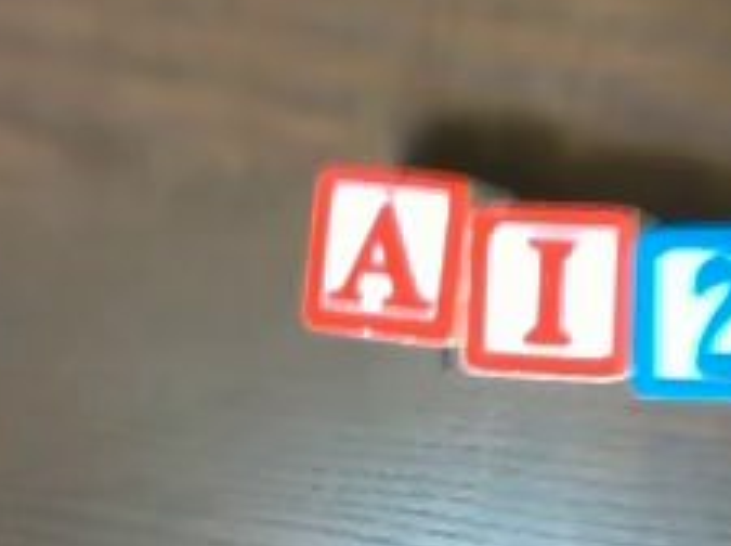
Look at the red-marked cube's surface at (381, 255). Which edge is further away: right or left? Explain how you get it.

Normal (right, down, forward): (-0.42, -0.07, -0.91)
Result: left

